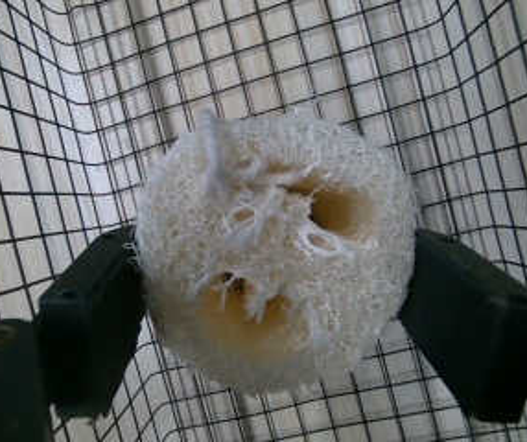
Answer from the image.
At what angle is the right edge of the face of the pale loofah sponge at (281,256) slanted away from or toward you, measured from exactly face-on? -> 10° away
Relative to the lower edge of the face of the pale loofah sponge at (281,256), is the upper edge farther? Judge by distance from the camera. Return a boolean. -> false
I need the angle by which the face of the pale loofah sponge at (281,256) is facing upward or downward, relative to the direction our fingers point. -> 2° up
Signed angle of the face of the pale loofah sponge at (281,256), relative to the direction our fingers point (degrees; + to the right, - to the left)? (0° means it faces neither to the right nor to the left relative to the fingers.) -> 2
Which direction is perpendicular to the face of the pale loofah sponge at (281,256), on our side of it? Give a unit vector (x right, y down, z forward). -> (0.12, 0.27, -0.95)
